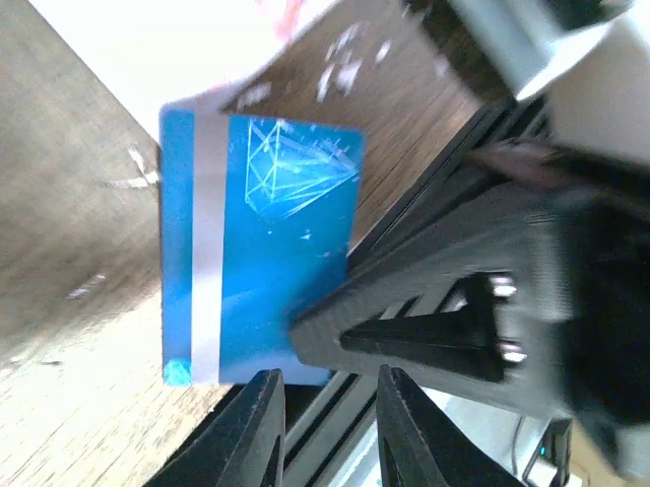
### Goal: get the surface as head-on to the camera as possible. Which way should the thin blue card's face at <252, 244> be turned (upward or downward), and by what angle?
turn it 20 deg upward

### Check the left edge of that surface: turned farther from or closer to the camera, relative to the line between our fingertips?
closer to the camera

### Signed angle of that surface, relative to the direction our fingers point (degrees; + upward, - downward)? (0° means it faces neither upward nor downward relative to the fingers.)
4

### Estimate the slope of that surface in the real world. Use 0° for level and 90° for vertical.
32 deg

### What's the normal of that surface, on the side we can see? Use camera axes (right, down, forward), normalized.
[0.18, 0.33, -0.93]

